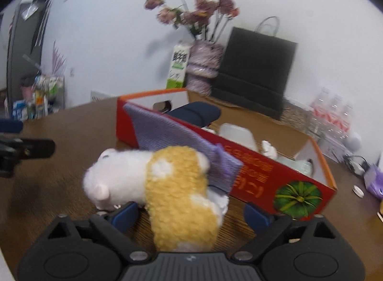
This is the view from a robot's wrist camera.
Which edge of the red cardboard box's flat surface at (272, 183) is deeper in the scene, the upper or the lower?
Lower
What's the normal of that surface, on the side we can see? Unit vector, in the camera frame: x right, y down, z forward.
x=-0.46, y=0.34, z=-0.82
